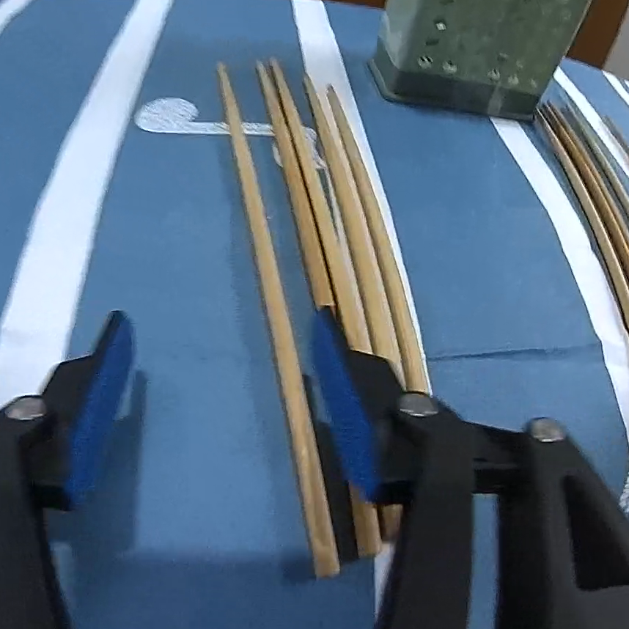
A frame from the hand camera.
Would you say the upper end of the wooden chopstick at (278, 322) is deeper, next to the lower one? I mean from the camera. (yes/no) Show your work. Ends: upper (220, 63); lower (328, 576)
Axis, lower to upper (right, down, forward): [-0.23, -0.87, 0.44]
Result: yes
